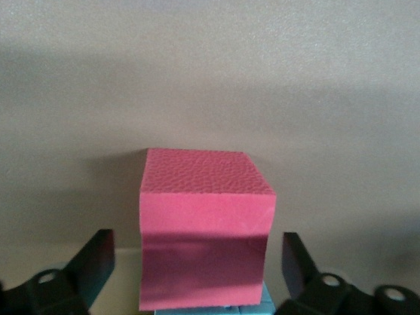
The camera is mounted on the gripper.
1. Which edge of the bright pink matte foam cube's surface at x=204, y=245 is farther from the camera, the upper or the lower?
Lower.
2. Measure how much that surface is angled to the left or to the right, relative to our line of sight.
Right by 8 degrees.
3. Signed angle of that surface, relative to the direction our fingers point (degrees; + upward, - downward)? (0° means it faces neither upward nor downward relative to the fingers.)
-10
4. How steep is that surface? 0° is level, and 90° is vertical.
0 degrees.
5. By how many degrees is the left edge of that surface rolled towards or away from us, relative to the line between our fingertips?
Towards by 9 degrees.
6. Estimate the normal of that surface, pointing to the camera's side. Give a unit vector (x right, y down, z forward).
(0.13, 0.32, -0.94)
